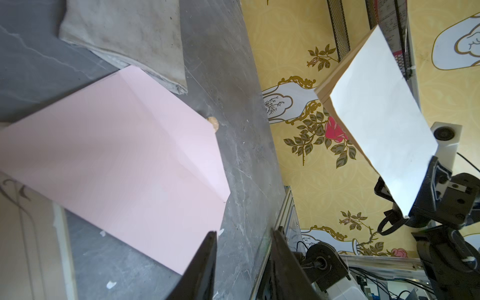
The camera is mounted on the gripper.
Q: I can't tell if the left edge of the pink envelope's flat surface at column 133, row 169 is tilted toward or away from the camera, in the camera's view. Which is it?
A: Toward the camera
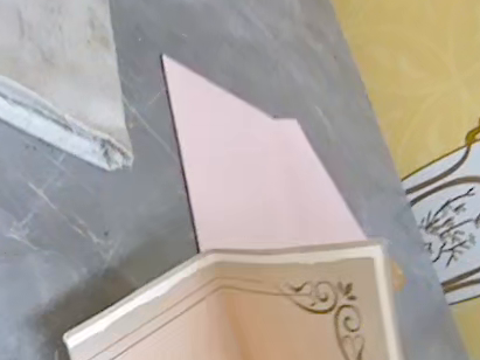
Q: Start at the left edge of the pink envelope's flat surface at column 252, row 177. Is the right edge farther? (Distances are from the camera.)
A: Yes
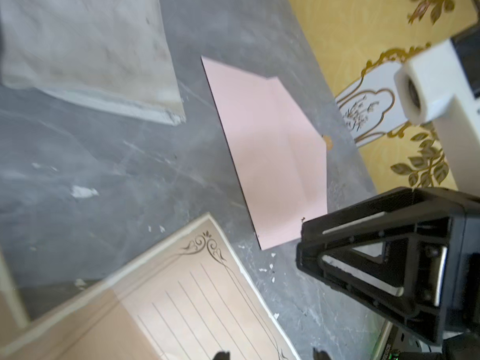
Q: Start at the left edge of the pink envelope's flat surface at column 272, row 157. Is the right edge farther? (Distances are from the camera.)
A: Yes
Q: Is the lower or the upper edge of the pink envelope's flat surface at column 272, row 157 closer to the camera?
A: The lower edge
